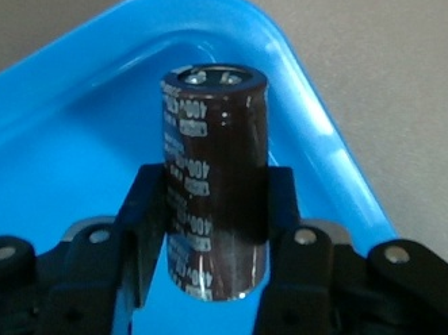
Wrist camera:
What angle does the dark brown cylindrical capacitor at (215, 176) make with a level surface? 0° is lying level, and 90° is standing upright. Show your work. Ends: lower (222, 301); upper (208, 64)
Axis, upper to lower (right, down, forward): [0.06, 0.89, 0.45]
Up: [0.12, 0.44, -0.89]
Result: 0°
